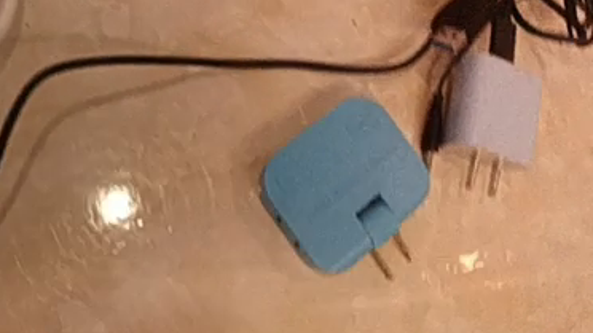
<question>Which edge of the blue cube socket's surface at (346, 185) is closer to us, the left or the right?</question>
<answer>left</answer>
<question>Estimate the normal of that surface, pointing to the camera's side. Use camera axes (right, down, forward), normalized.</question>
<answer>x=0.26, y=-0.18, z=-0.95</answer>
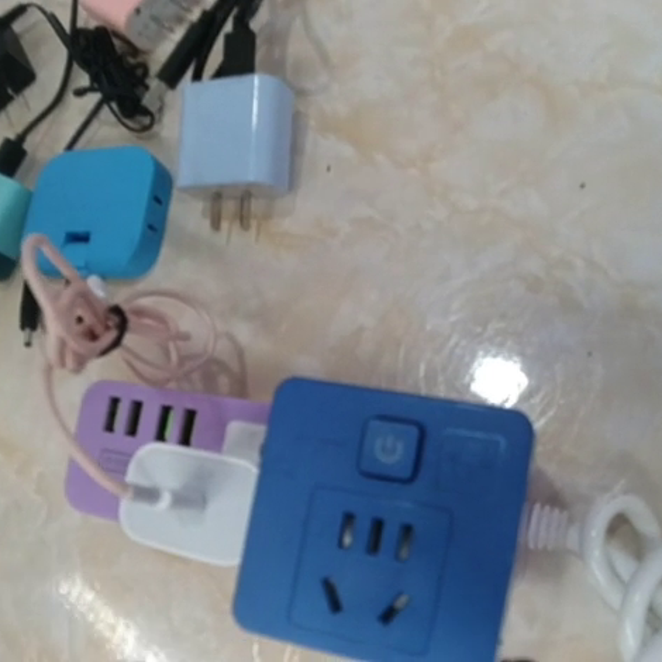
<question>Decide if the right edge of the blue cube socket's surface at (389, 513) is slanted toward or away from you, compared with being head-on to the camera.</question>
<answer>toward</answer>
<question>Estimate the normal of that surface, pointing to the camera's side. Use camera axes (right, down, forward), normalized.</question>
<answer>x=-0.28, y=-0.24, z=-0.93</answer>
